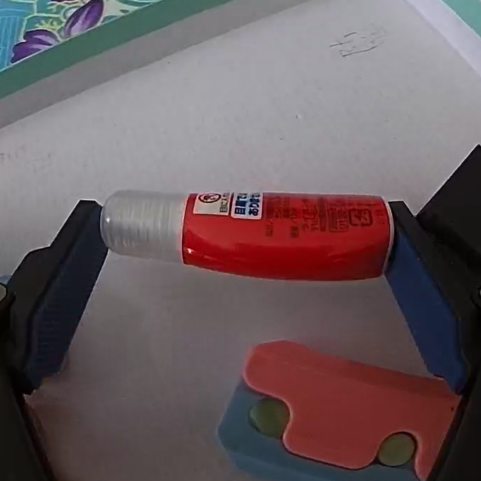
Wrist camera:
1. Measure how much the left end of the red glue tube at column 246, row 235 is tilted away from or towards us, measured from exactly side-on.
5 degrees away from us
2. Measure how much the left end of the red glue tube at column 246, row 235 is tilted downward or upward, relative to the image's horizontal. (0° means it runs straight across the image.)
3 degrees upward
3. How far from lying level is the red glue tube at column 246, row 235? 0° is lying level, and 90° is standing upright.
4 degrees
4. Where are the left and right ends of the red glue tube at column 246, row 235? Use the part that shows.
column 101, row 222 and column 393, row 238
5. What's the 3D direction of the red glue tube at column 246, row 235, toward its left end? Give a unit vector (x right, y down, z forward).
(-0.99, -0.06, 0.09)
